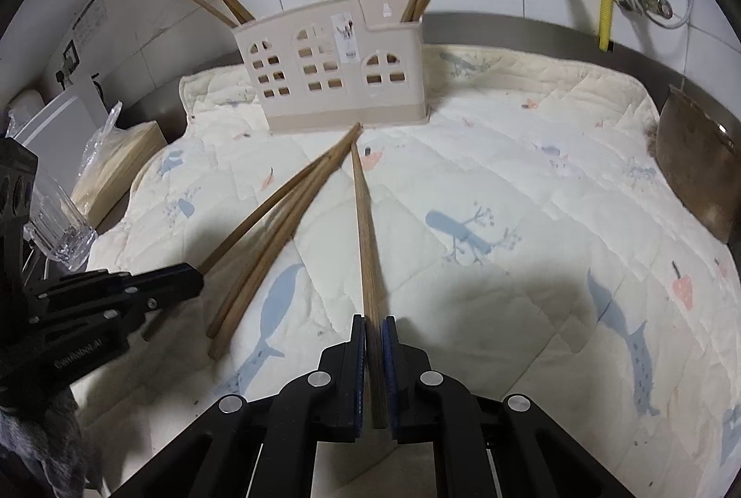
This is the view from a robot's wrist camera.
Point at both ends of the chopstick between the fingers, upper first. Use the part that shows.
(358,142) and (382,428)
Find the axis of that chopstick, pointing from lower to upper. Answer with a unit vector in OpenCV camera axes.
(-0.07, -0.74, 0.67)
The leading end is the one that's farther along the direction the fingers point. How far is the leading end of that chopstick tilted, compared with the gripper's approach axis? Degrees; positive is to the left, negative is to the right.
5
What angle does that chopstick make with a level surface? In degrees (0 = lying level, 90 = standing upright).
1 degree
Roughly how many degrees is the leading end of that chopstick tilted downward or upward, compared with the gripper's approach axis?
34 degrees up
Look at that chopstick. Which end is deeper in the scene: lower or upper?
upper
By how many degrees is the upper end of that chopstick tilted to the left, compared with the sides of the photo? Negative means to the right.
5
